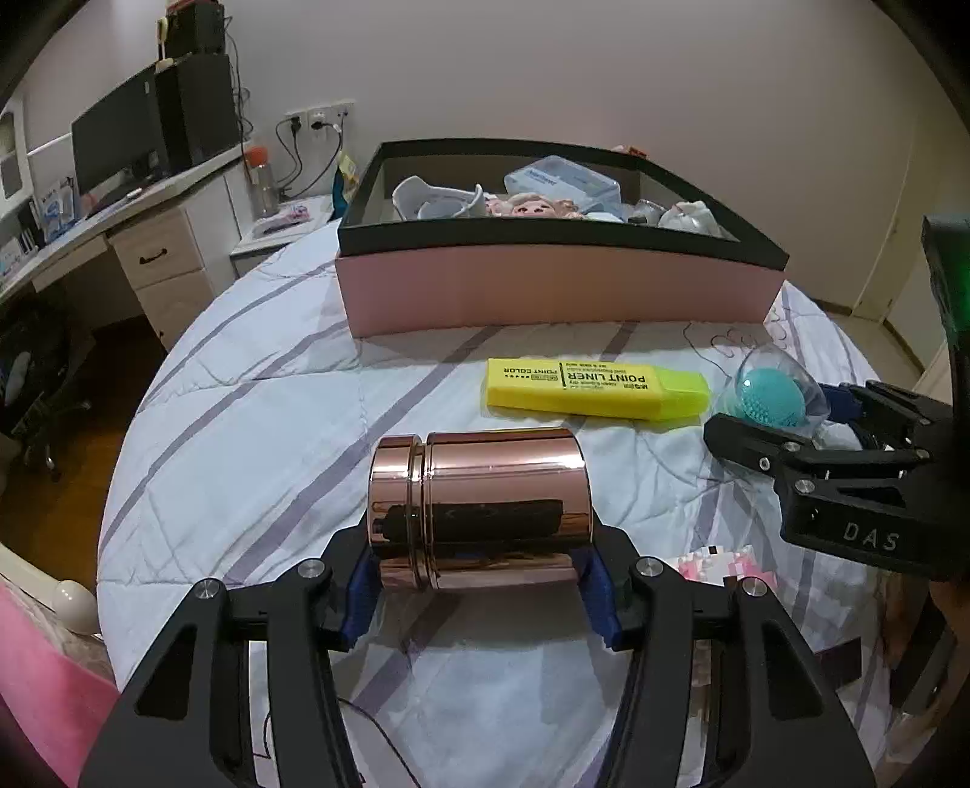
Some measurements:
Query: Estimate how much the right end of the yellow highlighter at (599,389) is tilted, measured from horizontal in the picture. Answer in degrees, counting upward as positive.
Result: -5
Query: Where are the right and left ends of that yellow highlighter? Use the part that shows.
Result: (710,400) and (487,379)
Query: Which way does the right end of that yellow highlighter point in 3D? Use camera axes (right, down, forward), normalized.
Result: x=1.00, y=0.08, z=-0.02
